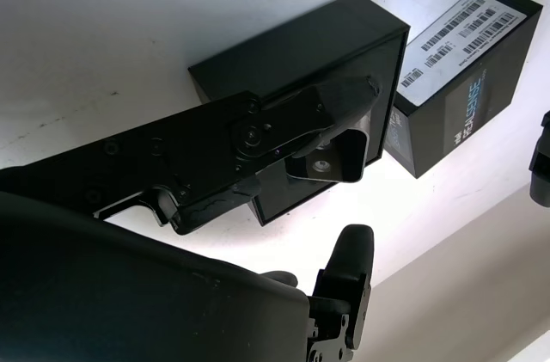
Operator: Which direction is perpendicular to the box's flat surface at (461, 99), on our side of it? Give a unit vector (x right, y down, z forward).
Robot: x=0.49, y=0.66, z=-0.57
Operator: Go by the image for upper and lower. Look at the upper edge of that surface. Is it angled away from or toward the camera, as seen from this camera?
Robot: toward the camera
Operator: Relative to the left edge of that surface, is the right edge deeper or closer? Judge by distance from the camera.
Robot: deeper
